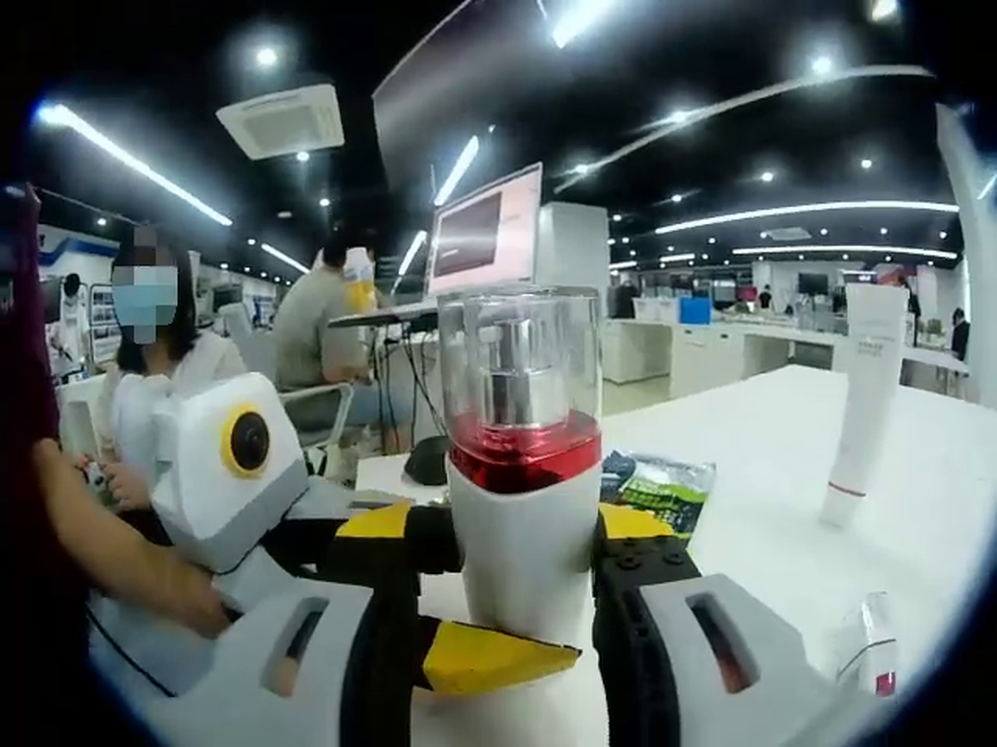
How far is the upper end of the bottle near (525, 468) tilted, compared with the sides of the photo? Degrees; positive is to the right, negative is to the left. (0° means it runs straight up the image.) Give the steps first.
Ends: upper (512, 287); lower (534, 645)
Result: -3
